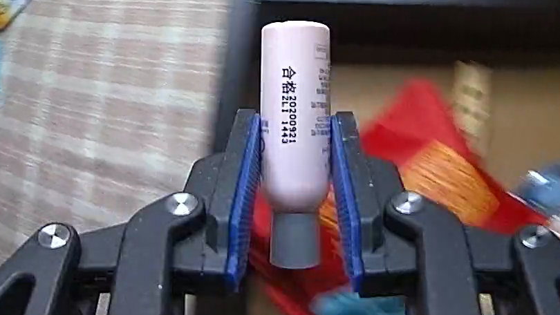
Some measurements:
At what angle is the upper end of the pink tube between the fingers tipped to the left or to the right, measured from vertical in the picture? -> to the right by 1 degree
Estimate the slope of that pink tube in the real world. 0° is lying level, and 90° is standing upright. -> 16 degrees
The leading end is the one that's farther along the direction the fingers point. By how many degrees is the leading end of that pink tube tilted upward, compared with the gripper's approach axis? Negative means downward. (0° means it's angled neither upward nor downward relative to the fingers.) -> 68
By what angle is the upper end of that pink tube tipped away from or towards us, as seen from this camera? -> towards us by 12 degrees
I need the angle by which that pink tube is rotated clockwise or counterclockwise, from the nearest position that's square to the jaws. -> clockwise by 1 degree
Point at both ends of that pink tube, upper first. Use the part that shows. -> <296, 21> and <293, 269>
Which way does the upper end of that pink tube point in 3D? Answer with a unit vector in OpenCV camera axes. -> x=0.01, y=-0.98, z=-0.22
